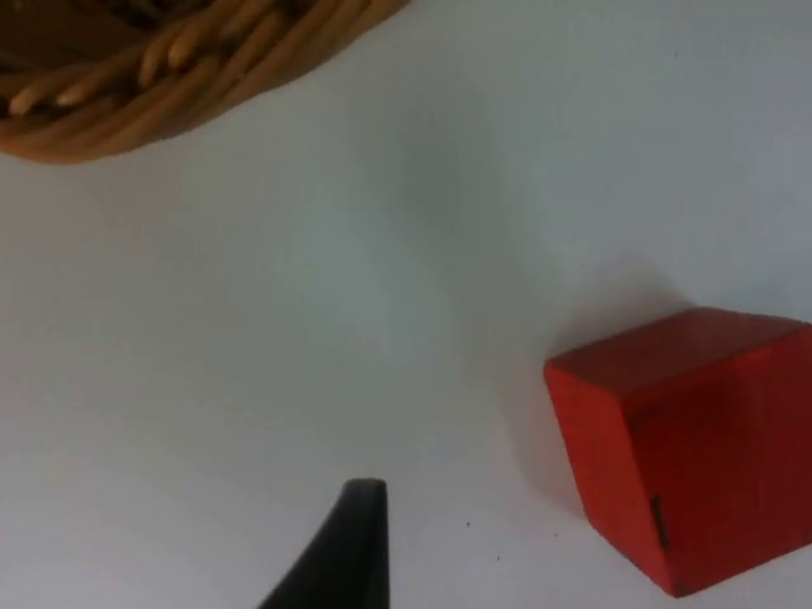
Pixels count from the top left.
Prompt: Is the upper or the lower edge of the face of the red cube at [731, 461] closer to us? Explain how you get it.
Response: Normal (right, down, forward): (0.17, 0.07, -0.98)
Result: the upper edge

